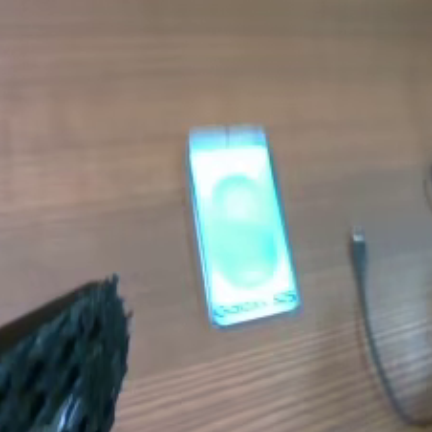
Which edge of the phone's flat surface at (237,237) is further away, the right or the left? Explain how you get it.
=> Normal (right, down, forward): (0.22, -0.26, -0.94)
Result: right
